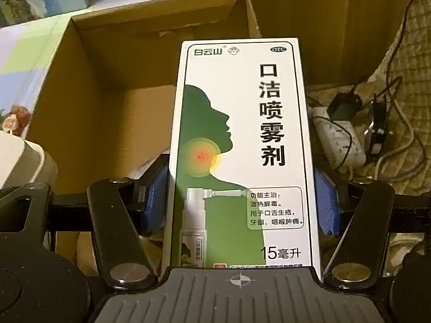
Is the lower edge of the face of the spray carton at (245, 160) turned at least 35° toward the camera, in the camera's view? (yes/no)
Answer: No
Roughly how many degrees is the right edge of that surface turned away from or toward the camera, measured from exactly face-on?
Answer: Toward by 2°
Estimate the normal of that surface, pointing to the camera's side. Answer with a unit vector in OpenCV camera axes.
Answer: (-0.10, -0.41, -0.91)
